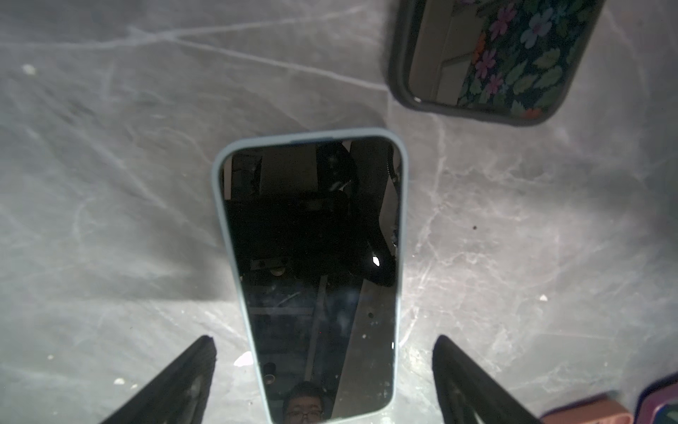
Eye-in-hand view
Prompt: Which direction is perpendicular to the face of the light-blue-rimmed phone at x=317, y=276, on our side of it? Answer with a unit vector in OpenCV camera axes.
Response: (0.20, 0.31, -0.93)

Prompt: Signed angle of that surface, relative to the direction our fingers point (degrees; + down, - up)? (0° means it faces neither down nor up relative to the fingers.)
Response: -8

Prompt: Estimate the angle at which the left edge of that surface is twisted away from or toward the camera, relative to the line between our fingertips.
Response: Toward by 8 degrees

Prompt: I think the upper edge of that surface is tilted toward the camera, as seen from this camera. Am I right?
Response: Yes

